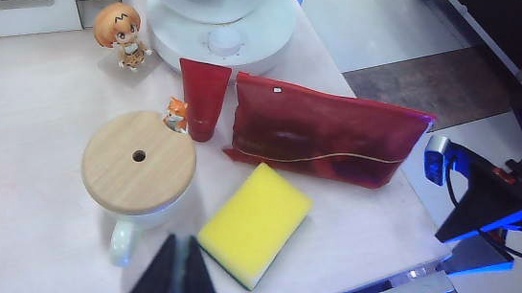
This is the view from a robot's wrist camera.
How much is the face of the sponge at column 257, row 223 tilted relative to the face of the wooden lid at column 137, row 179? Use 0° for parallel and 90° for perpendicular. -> 1°
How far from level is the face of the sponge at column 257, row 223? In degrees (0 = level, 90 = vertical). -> 1°
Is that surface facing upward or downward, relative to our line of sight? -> Up
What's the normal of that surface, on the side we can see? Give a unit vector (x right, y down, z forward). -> x=0.16, y=-0.48, z=-0.86
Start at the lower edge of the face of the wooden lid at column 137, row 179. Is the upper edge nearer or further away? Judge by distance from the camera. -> Further away
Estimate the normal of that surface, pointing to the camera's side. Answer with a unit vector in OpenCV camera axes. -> x=0.15, y=-0.49, z=-0.86
